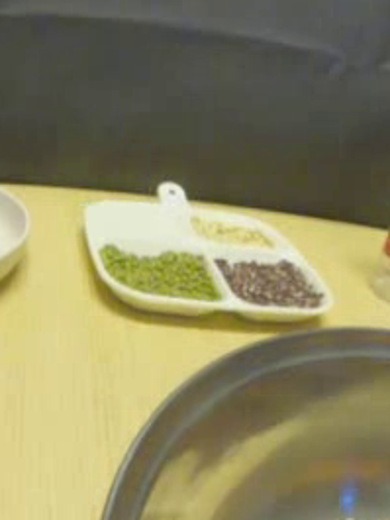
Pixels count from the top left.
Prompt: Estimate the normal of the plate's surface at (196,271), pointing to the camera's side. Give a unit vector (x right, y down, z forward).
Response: [0.21, -0.88, -0.44]

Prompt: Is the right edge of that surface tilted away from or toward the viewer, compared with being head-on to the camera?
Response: away from the viewer

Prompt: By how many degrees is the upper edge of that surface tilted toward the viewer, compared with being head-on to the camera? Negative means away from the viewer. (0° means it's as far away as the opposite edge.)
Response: -62

